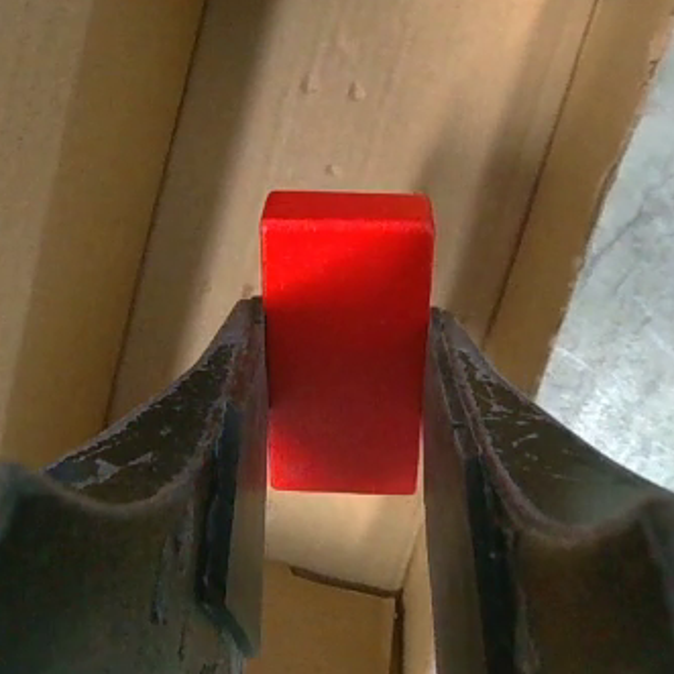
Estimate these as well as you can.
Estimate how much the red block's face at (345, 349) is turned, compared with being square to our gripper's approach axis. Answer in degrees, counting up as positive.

27

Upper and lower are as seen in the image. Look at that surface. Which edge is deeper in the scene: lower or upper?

Lower

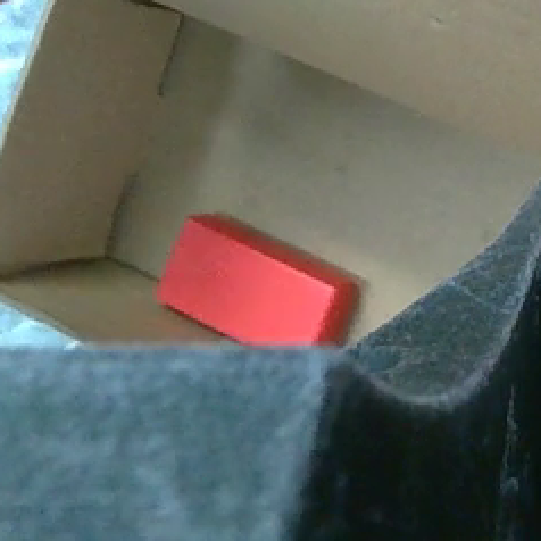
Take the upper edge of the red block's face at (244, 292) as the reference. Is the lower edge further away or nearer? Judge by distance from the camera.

Further away

